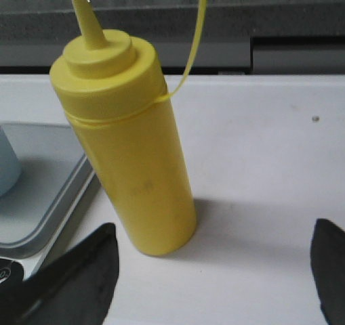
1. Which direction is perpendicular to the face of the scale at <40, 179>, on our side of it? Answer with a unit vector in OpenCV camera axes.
x=-0.19, y=-0.68, z=-0.70
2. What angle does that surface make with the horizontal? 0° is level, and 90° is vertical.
1 deg
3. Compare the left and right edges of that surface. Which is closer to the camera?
right
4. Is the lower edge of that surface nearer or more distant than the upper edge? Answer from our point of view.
nearer
